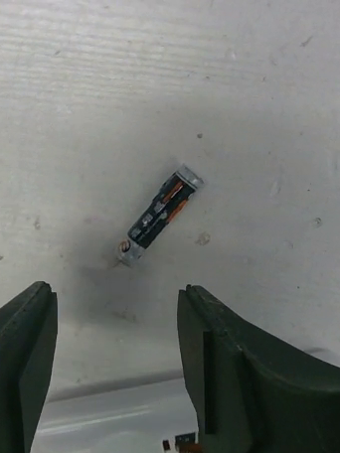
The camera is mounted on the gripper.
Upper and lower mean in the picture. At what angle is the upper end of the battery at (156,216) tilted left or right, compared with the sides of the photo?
Right by 39 degrees

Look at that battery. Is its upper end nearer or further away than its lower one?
Nearer

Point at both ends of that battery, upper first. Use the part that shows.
(193,171) and (121,260)

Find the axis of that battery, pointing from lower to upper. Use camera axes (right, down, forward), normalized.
(0.62, -0.75, -0.23)

